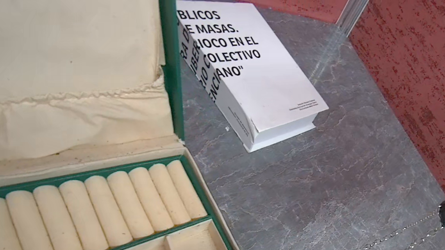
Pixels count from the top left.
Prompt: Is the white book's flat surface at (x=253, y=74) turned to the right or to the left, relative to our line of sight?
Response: Right

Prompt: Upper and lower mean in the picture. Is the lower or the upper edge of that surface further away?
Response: Upper

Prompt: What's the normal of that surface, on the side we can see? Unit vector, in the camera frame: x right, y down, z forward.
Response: x=0.24, y=-0.67, z=-0.70

